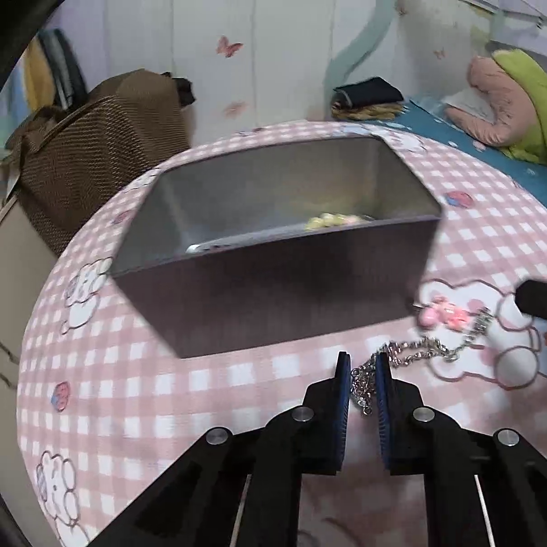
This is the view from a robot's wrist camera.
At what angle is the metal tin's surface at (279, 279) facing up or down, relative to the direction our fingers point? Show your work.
Normal (right, down, forward): (0.06, 0.71, -0.70)
Fingers: (0.30, -0.20, 0.93)
Result: 36 degrees down.
